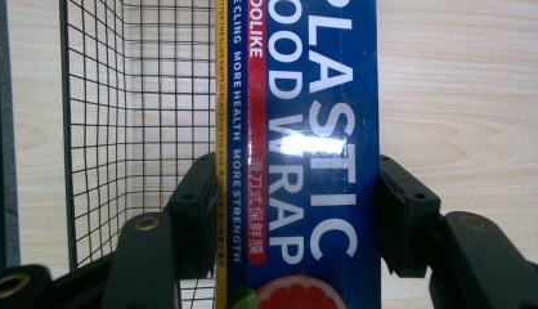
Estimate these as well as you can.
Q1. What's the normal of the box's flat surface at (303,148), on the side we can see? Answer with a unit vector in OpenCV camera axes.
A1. x=0.15, y=-0.09, z=-0.99

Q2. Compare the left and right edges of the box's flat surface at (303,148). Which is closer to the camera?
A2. Left

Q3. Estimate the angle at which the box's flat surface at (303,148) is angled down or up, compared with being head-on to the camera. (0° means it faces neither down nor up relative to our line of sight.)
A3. 7° up

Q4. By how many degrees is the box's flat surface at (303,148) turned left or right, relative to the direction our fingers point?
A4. 8° right

